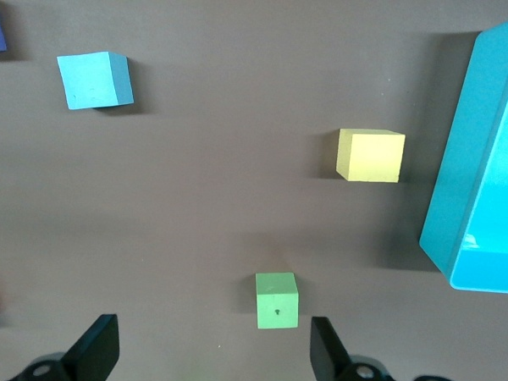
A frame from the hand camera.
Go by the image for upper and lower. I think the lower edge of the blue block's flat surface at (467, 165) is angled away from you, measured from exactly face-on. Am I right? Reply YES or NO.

NO

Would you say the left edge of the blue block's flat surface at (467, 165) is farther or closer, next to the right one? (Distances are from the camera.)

farther

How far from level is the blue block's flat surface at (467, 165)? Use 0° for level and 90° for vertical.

84 degrees

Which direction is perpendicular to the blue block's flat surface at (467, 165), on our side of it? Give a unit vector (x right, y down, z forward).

[-0.99, -0.11, 0.04]

